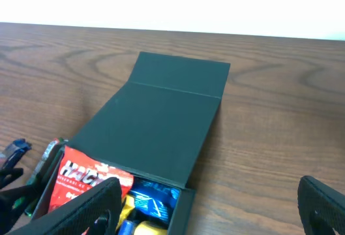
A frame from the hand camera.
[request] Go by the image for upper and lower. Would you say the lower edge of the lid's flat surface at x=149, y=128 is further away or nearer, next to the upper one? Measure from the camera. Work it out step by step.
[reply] Normal (right, down, forward): [-0.13, -0.71, -0.69]
Result: nearer
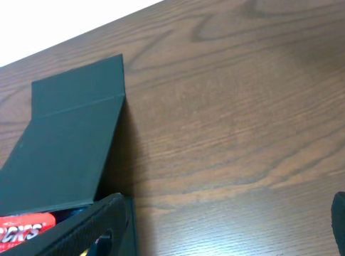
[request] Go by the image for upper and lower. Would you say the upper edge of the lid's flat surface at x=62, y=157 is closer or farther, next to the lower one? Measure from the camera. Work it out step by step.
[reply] Normal (right, down, forward): [-0.44, -0.57, -0.70]
Result: farther
